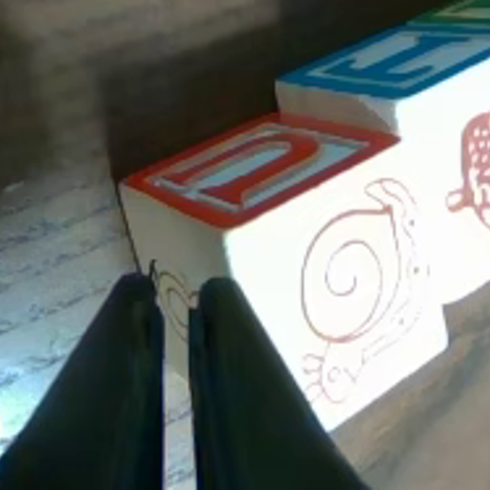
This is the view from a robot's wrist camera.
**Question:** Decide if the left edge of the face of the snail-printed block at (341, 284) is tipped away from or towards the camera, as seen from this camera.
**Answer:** towards

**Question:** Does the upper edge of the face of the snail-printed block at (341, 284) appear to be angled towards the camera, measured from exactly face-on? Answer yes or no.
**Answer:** yes

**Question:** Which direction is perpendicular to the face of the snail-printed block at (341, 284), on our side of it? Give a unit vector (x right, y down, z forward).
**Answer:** x=0.55, y=0.22, z=-0.81

